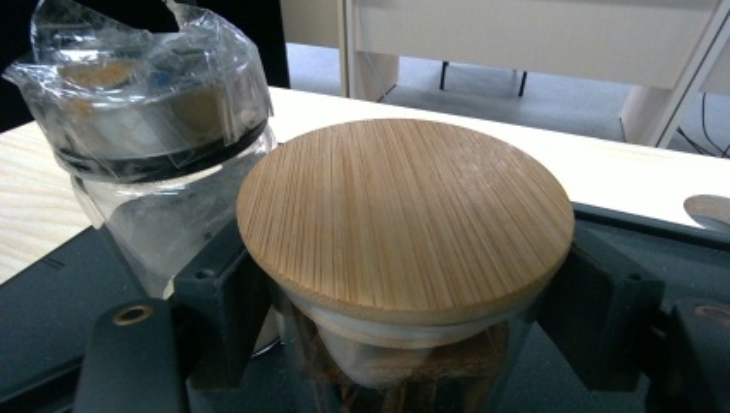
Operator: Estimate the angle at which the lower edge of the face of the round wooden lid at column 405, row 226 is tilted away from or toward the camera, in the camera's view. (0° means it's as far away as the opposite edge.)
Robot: Toward by 50 degrees
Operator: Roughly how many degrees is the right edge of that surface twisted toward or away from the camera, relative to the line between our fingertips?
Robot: 0 degrees
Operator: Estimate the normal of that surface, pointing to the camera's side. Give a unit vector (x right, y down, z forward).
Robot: [0.01, -0.79, -0.61]
